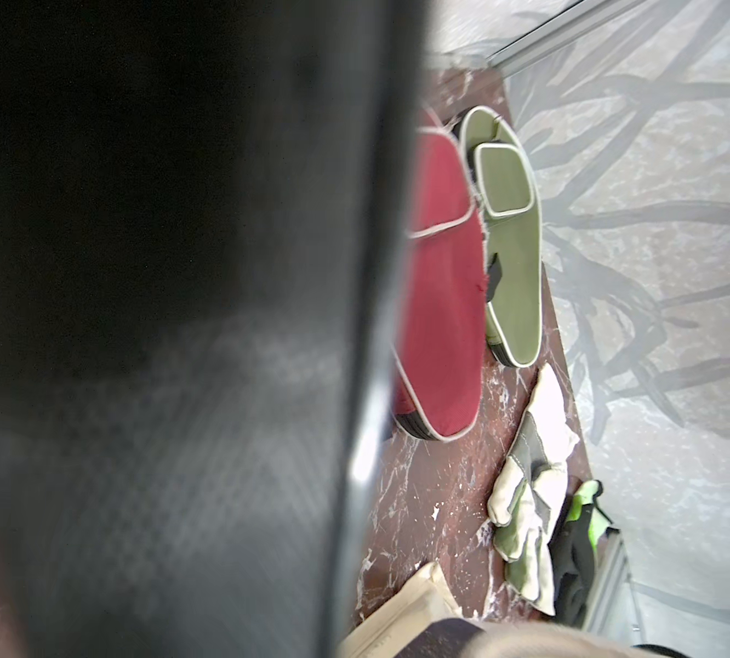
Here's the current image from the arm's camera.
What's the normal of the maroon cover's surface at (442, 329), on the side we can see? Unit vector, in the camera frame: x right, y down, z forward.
(0.69, -0.04, -0.72)
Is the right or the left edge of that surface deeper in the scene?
The right edge.
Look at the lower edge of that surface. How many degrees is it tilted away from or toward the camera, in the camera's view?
Toward the camera by 4 degrees.
